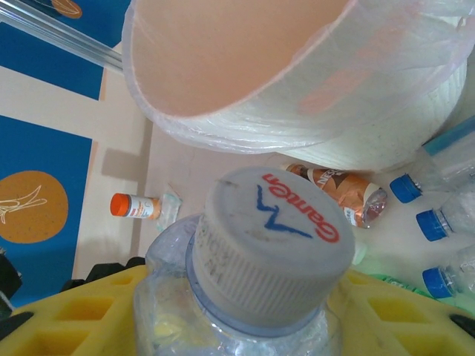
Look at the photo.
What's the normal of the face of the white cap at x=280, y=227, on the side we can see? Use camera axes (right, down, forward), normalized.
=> (0.26, -0.75, -0.61)
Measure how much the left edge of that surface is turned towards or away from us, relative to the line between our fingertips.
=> Towards by 15 degrees
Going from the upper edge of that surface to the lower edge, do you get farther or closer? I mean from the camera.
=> Closer
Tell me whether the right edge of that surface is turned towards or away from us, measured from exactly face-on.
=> Away
